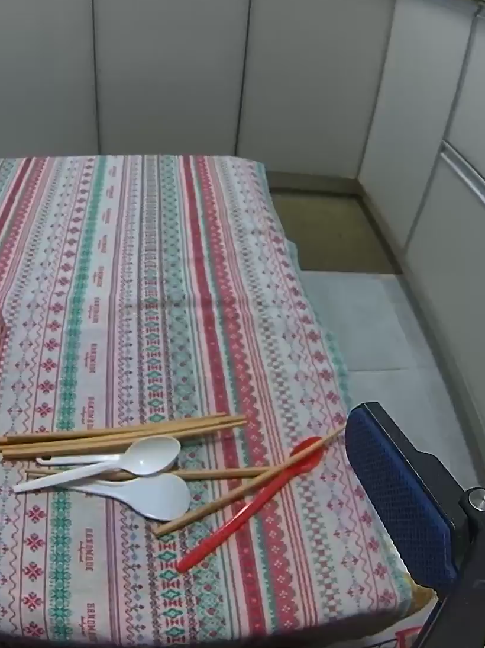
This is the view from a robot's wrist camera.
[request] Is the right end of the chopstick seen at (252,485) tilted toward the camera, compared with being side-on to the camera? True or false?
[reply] False.
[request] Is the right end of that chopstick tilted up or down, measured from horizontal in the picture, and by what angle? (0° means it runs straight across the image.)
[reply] Up by 30°.
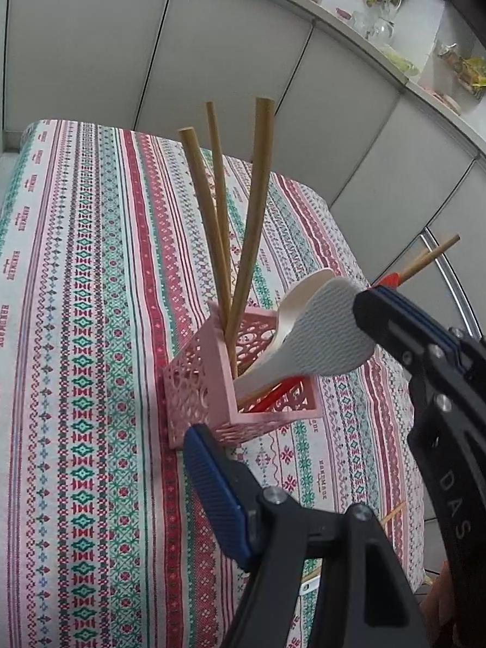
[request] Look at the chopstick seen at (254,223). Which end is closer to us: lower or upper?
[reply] Upper.
